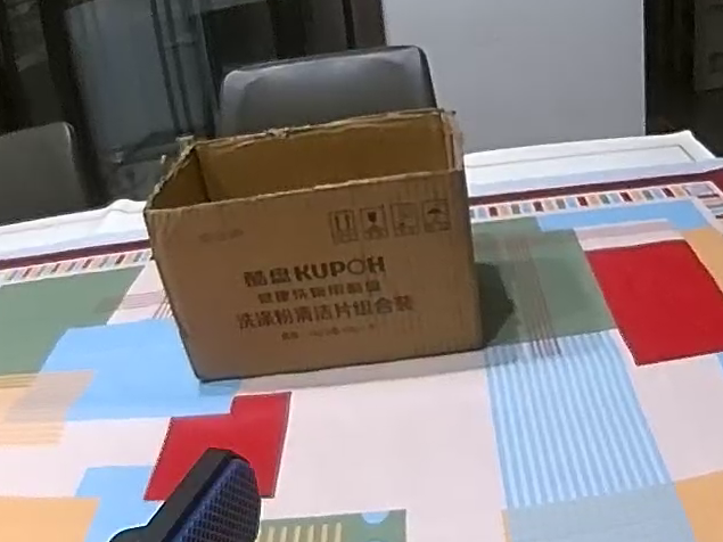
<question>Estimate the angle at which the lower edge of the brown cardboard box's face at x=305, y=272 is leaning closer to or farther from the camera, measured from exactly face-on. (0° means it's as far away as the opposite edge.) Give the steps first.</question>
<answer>Normal (right, down, forward): [-0.05, 0.51, -0.86]
Result: farther by 31°</answer>
